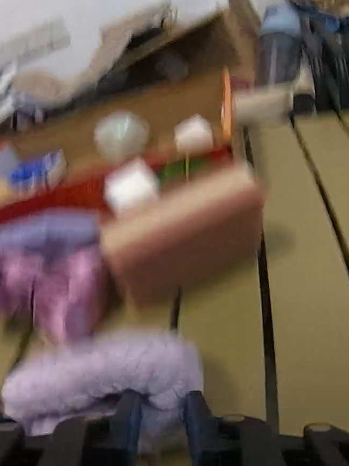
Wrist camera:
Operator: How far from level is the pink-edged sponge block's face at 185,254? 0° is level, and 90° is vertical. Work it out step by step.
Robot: Normal (right, down, forward): [0.41, 0.71, -0.57]
Up: [-0.28, -0.79, -0.54]
Result: 68°
